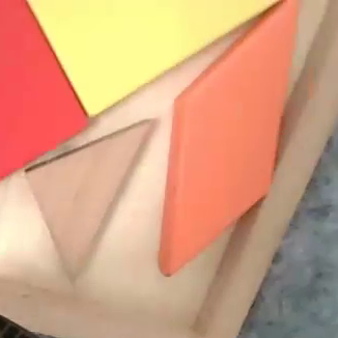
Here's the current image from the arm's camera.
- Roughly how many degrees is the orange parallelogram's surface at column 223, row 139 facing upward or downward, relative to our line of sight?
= 5 degrees down
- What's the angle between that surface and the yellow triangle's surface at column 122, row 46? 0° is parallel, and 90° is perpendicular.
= 2 degrees
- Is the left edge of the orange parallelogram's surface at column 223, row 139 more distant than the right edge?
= no
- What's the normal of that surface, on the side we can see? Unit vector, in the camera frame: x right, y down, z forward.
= [0.37, 0.13, -0.92]
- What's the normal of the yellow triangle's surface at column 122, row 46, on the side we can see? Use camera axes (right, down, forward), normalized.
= [0.34, 0.15, -0.93]
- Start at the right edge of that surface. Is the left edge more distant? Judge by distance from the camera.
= no
